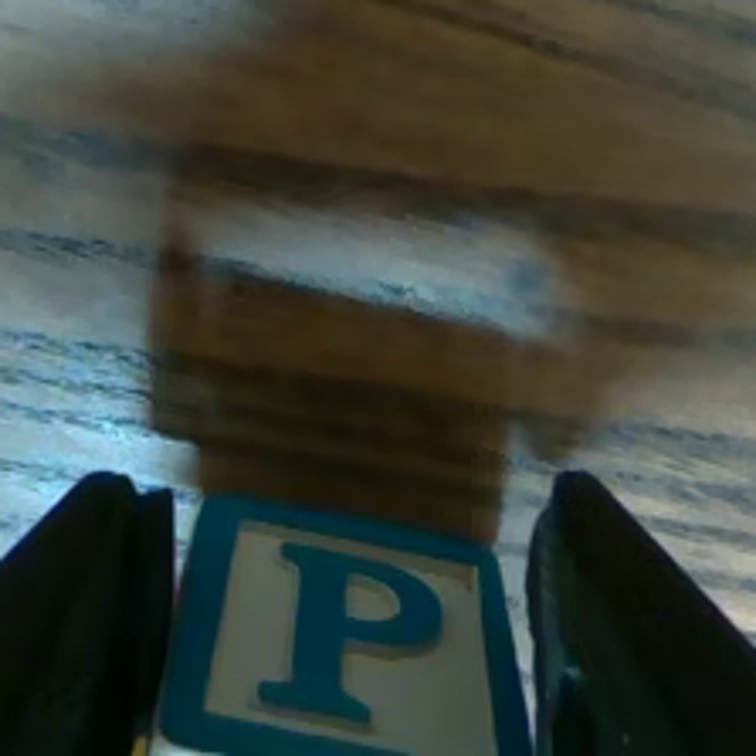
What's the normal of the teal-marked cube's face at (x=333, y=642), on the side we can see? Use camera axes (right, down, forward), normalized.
(0.20, -0.85, -0.50)
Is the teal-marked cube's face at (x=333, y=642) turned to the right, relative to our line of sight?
yes
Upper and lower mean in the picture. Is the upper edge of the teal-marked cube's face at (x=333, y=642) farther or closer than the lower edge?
farther
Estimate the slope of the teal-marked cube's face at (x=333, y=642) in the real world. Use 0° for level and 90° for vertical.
90 degrees
